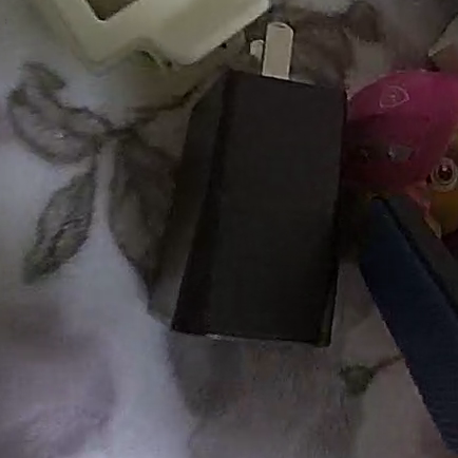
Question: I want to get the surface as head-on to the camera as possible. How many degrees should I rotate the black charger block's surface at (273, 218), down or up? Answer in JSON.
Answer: {"turn": "down", "degrees": 3}

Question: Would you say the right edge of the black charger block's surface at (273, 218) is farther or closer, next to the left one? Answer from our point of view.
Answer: Farther

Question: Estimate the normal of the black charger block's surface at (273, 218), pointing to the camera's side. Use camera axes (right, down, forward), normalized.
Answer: (0.23, -0.03, -0.97)

